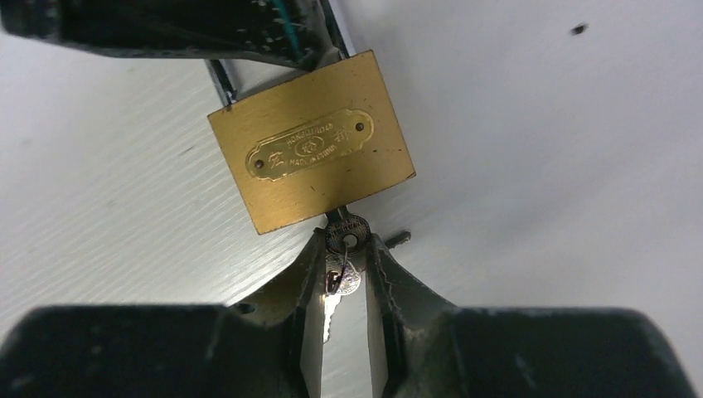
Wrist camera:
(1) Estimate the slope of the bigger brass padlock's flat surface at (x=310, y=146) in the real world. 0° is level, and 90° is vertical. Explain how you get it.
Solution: Normal (right, down, forward): (0.07, 0.23, -0.97)
Up: (-0.03, 0.21, -0.98)
Result: 6 degrees.
